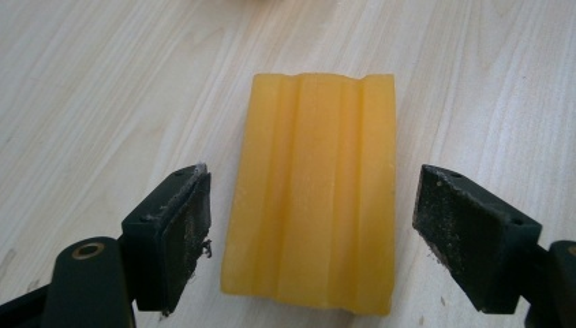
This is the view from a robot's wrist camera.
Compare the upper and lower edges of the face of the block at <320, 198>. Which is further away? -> The upper edge
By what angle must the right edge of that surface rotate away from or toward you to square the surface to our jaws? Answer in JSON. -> {"turn": "away", "degrees": 7}
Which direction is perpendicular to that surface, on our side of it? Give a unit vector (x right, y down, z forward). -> [-0.12, -0.30, -0.95]
